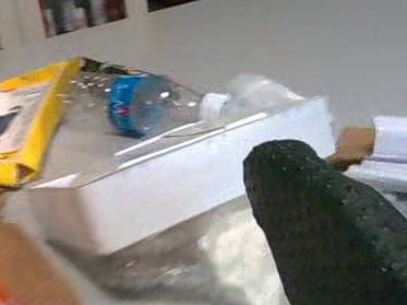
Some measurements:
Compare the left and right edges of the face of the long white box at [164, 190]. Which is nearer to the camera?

Left.

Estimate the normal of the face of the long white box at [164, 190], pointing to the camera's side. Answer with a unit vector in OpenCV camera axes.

[0.56, -0.17, -0.81]

